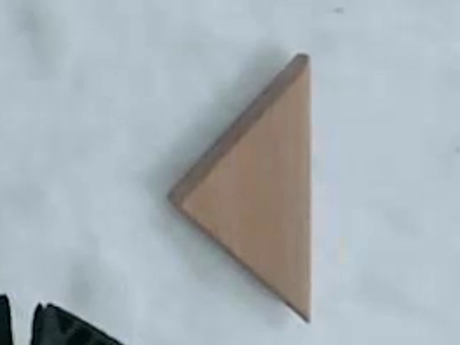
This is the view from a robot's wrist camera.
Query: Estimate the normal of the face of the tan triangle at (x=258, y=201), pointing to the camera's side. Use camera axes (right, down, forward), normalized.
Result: (0.21, 0.16, -0.97)
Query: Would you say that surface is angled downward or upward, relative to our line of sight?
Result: Downward.
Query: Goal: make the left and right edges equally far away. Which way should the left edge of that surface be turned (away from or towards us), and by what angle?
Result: Turn it 14 degrees away from us.
